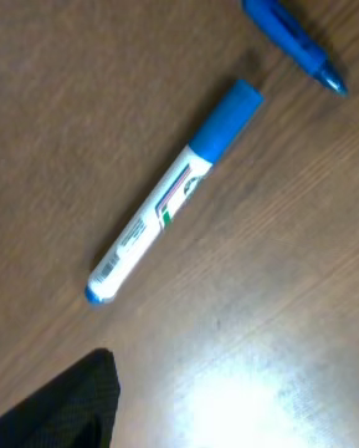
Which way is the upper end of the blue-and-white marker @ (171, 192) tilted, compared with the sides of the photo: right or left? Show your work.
Ends: upper (251, 86); lower (89, 301)
Result: Right
